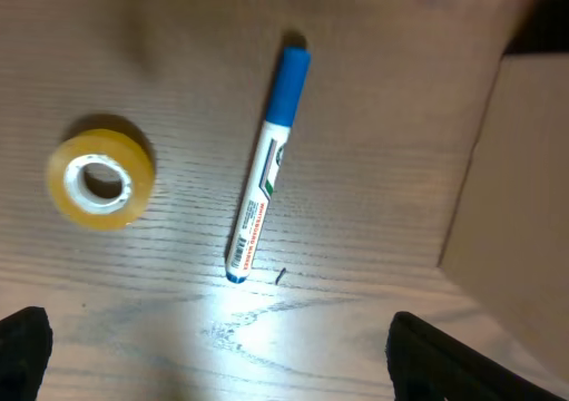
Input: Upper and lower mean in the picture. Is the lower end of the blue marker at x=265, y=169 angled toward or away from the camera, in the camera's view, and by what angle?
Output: Away from the camera by 14°.
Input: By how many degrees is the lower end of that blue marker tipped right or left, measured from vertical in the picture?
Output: Left by 16°.
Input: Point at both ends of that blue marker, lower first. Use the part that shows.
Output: x=232, y=282 and x=300, y=48
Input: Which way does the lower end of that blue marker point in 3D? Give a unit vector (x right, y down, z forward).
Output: x=-0.29, y=0.92, z=0.28
